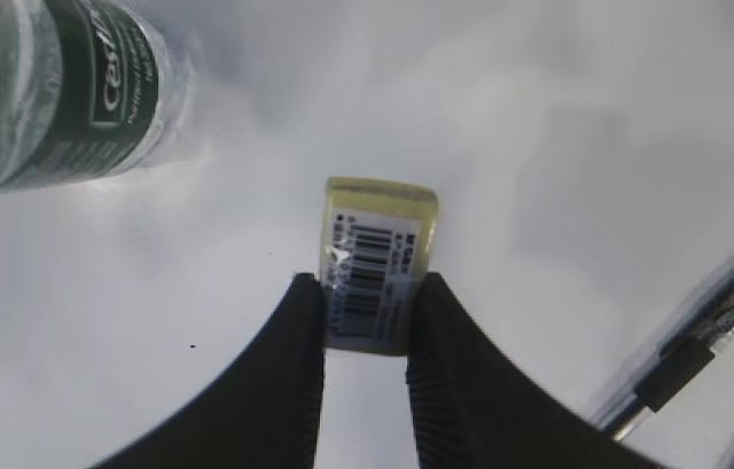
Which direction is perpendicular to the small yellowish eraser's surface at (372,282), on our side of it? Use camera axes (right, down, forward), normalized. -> (-0.03, 0.32, -0.95)
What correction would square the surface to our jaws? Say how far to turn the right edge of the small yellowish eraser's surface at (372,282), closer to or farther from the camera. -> Turn it 3° farther from the camera
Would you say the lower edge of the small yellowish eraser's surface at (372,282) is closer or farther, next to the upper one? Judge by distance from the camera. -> Farther
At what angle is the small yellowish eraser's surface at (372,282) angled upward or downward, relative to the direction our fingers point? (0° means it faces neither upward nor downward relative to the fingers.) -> 12° up
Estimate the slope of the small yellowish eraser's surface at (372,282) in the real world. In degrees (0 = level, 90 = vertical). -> 7°
